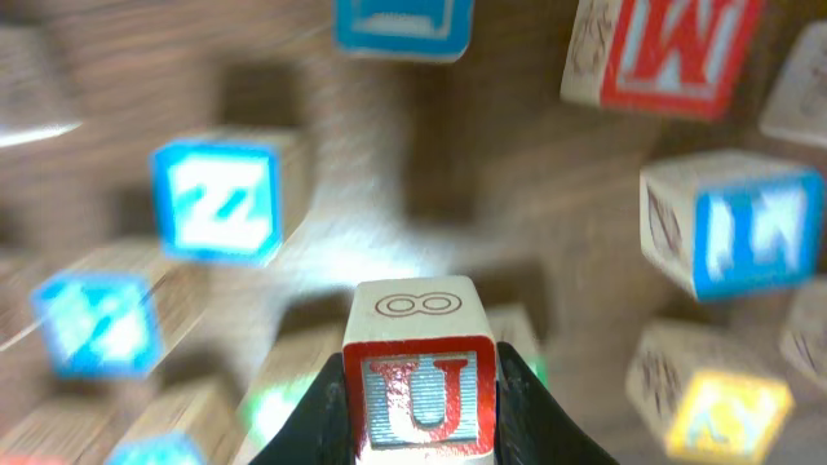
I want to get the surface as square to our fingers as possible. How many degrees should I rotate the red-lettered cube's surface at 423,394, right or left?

turn it left by 2 degrees

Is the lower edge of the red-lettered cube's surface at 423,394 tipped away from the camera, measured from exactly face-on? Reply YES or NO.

YES

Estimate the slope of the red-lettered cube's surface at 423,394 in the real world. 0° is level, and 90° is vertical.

10 degrees

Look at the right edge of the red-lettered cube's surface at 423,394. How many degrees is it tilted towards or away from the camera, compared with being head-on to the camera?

away from the camera by 4 degrees

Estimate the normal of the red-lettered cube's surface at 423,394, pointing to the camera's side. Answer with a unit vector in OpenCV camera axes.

x=0.04, y=0.19, z=-0.98

